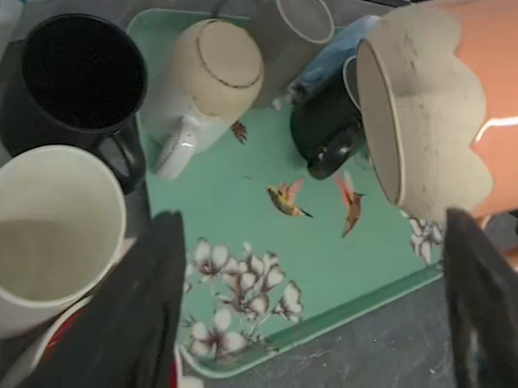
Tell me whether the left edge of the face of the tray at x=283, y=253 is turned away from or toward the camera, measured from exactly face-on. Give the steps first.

Normal (right, down, forward): [0.53, -0.36, -0.76]
Result: toward

